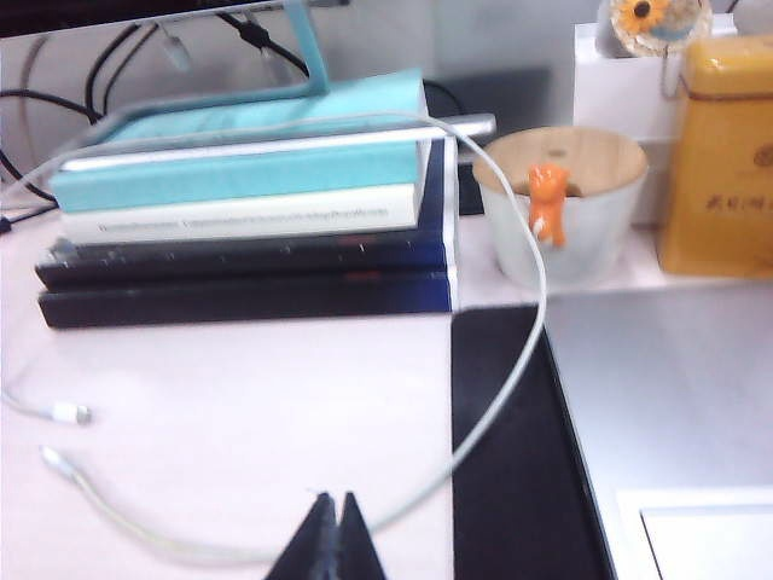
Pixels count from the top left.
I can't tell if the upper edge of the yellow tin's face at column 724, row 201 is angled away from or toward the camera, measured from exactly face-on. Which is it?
toward
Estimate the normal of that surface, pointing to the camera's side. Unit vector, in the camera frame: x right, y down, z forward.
x=-0.32, y=0.55, z=-0.77
